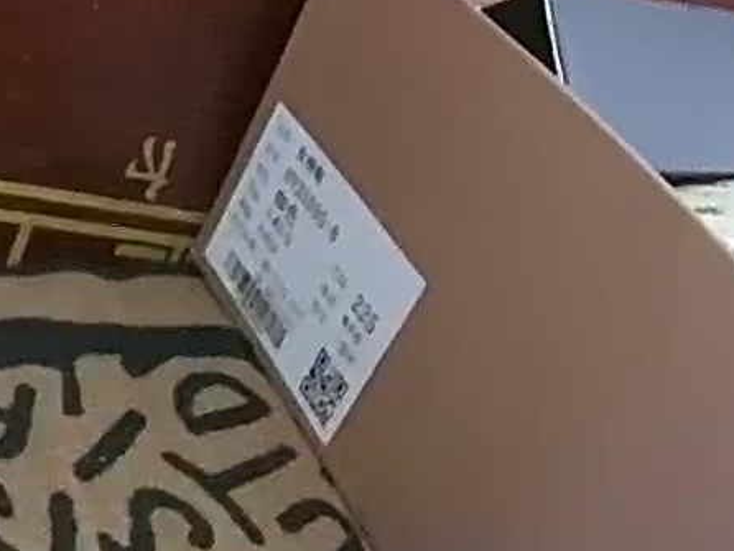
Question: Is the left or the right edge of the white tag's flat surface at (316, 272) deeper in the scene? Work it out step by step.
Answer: Normal (right, down, forward): [-0.73, -0.08, -0.68]
Result: the left edge

